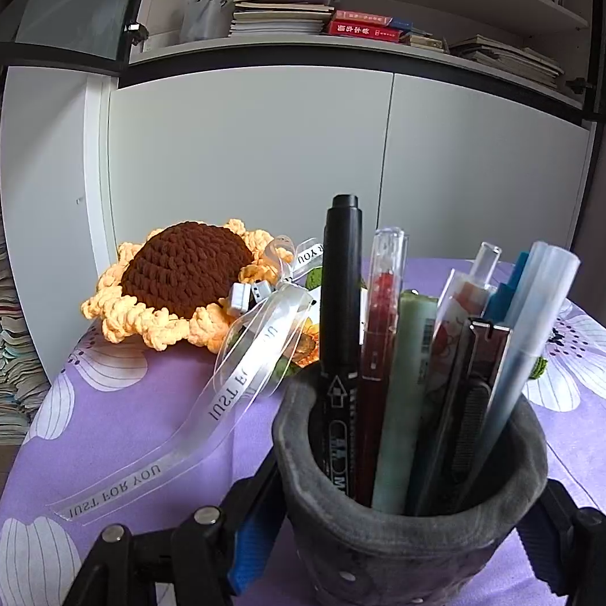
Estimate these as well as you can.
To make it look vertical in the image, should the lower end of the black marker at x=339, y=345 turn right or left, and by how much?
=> Turn it 1° right
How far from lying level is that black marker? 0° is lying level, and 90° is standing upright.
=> 66°
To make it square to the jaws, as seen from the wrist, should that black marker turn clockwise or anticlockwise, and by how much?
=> Turn it 2° anticlockwise
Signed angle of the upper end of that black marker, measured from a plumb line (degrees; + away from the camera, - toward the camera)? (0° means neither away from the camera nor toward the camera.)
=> 24
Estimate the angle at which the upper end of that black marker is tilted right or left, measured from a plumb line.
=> 0°
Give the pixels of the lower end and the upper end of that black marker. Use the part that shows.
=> x=340, y=496 and x=346, y=194
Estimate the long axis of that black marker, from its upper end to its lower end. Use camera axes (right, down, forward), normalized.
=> x=-0.02, y=1.00, z=0.04
